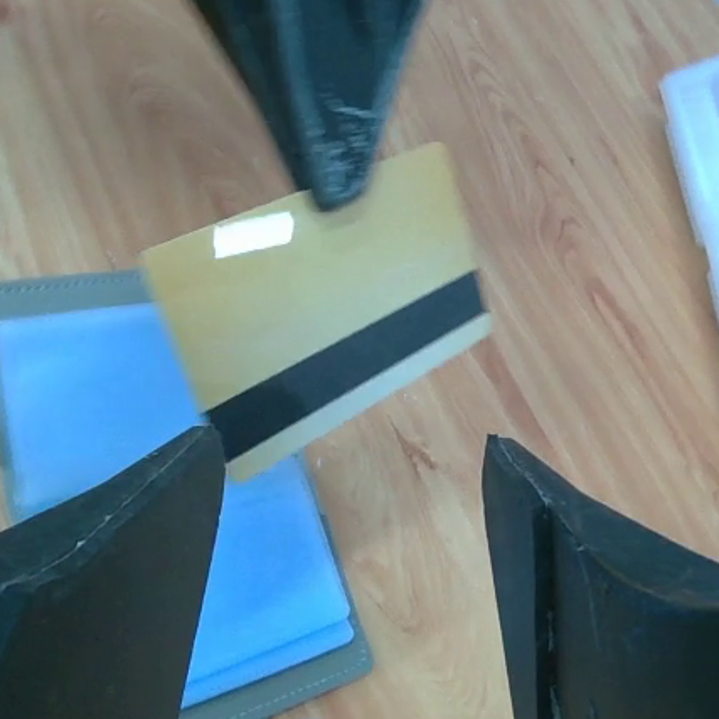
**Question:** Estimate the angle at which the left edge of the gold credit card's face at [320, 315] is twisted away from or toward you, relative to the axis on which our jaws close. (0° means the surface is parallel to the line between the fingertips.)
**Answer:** 37° toward me.

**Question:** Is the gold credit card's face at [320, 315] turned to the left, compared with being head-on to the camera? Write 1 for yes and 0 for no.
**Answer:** 0

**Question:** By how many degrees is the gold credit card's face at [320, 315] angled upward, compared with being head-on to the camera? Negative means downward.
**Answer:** -1

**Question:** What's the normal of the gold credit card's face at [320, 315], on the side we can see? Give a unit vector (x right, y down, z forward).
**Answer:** x=0.57, y=0.07, z=-0.82

